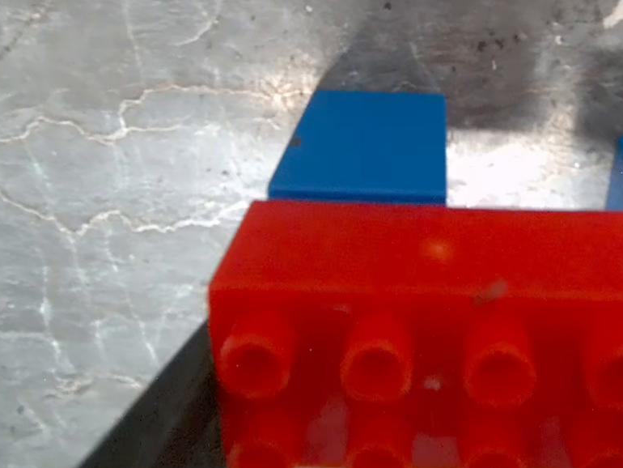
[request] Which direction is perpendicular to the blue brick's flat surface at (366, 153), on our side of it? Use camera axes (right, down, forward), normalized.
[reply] [-0.08, -0.75, -0.66]
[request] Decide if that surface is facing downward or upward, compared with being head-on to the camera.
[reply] Upward.
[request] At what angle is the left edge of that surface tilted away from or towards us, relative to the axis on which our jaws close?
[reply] Towards us by 2°.
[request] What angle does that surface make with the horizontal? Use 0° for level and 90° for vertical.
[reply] 86°.
